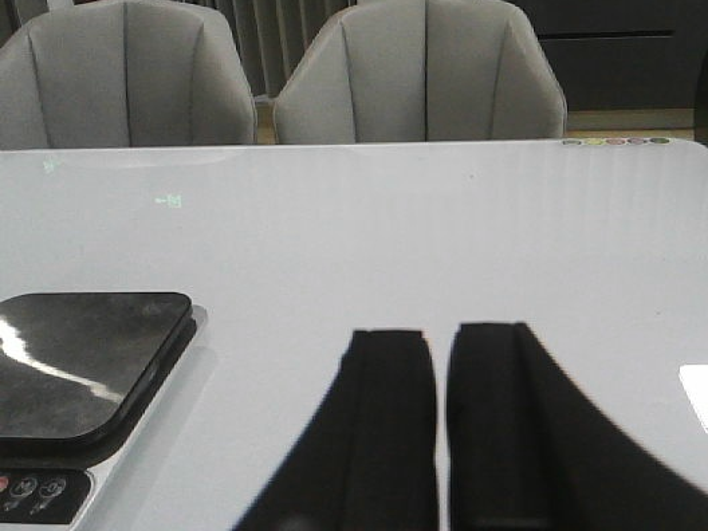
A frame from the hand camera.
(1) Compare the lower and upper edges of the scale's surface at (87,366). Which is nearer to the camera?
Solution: The lower edge
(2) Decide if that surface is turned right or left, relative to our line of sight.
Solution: Left
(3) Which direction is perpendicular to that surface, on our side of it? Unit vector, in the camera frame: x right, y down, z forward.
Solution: x=-0.08, y=-0.88, z=-0.48
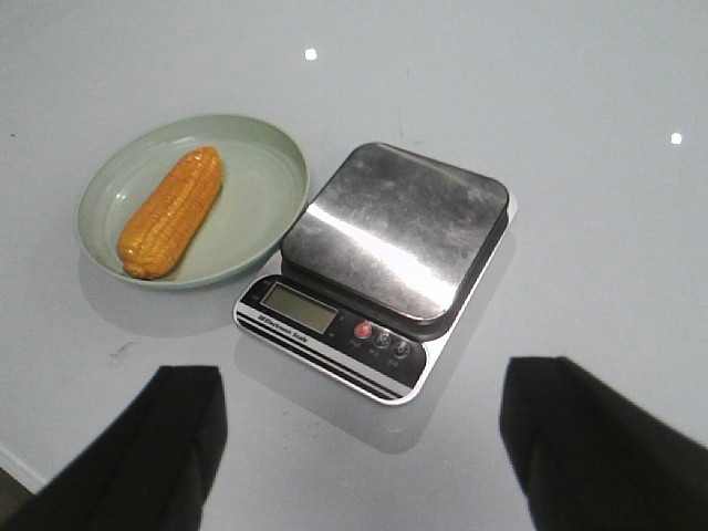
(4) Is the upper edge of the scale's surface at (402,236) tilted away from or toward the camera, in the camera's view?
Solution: Away from the camera
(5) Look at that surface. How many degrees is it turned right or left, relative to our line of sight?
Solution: 1 degree left
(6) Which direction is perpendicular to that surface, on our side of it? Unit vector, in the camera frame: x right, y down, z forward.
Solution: x=-0.09, y=-0.59, z=-0.80
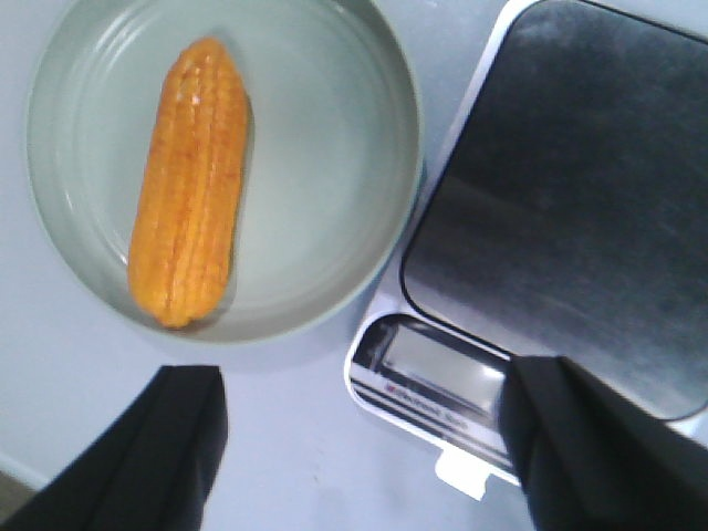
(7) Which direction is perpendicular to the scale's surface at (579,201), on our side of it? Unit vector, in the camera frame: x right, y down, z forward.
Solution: x=-0.17, y=0.11, z=-0.98
